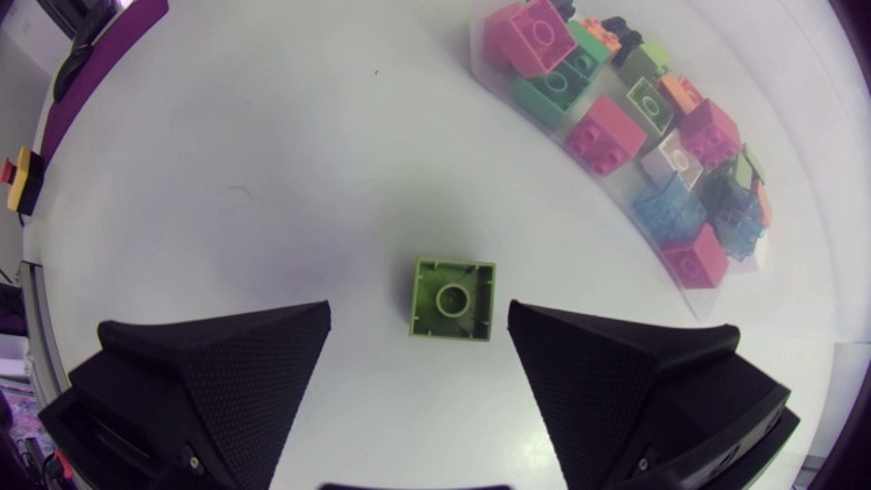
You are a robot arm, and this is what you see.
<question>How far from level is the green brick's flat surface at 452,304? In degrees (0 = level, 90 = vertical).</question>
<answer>1 degree</answer>
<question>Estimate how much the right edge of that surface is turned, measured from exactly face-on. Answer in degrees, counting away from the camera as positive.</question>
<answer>4</answer>
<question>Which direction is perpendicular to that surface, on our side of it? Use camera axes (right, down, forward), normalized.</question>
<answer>(0.02, -0.20, -0.98)</answer>
